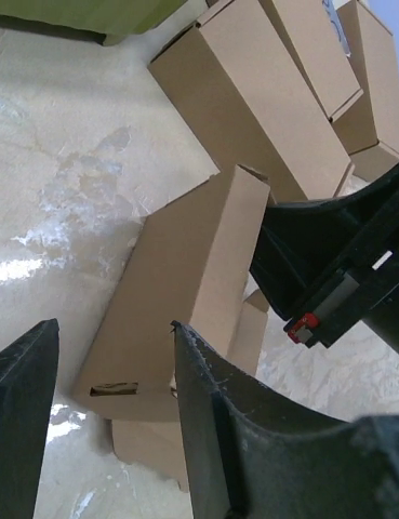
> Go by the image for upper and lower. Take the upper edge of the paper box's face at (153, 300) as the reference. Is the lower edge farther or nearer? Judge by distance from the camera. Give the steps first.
Normal (right, down, forward): (-0.71, -0.51, -0.49)
Result: Nearer
